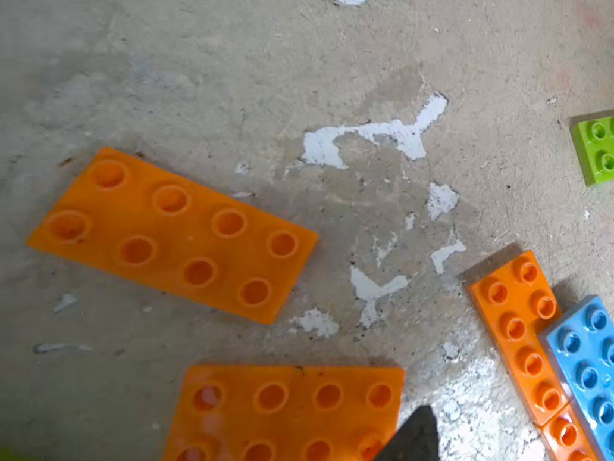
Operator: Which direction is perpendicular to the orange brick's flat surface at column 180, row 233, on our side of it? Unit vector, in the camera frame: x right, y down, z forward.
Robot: x=-0.06, y=-0.13, z=-0.99
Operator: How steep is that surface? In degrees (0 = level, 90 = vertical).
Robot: 1 degree.
